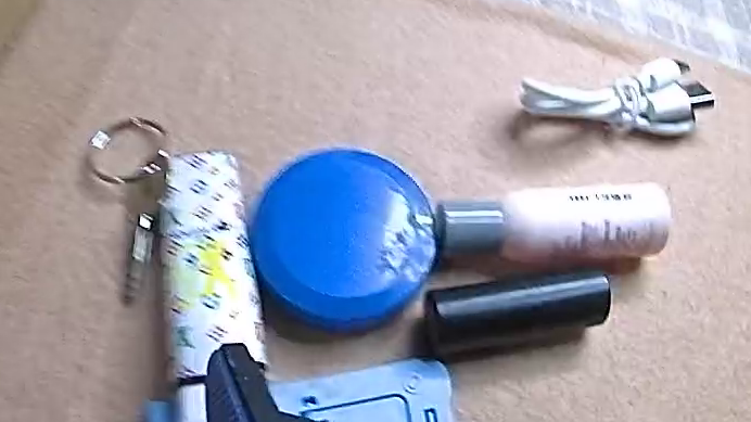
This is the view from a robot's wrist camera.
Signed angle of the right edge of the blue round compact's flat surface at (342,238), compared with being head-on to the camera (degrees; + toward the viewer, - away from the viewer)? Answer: -5
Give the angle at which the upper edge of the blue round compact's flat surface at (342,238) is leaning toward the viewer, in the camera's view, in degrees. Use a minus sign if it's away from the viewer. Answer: -24
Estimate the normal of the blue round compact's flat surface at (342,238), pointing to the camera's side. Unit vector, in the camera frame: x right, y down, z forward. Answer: x=0.12, y=-0.45, z=-0.89
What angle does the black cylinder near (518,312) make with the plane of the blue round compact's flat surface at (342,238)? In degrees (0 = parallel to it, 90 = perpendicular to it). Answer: 1°
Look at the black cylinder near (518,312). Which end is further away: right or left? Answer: the right end
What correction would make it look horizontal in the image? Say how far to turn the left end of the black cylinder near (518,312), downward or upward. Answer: turn it upward by 10°
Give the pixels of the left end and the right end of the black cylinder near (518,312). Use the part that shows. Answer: (424,327) and (611,293)
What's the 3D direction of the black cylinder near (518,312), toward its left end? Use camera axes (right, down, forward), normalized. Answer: x=-0.97, y=0.11, z=-0.21
